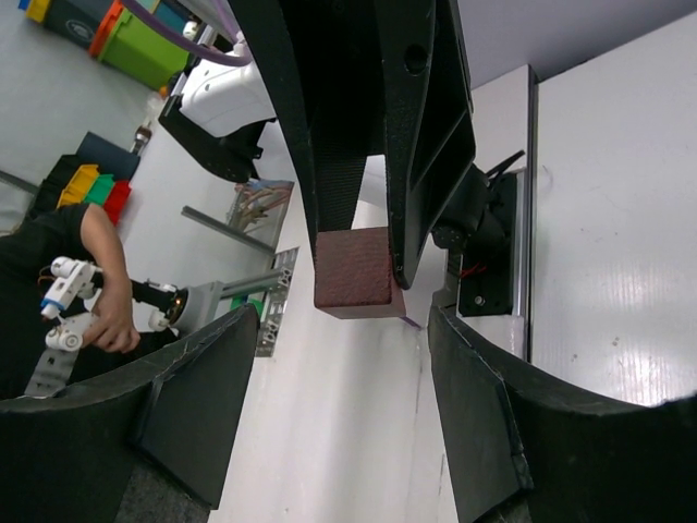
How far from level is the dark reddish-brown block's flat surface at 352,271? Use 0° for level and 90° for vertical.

29°

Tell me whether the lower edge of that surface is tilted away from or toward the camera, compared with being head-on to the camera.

toward

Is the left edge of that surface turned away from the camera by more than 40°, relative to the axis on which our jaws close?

no

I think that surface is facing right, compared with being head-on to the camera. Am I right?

no

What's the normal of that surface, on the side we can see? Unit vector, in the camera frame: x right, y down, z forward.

x=-0.35, y=-0.28, z=-0.89

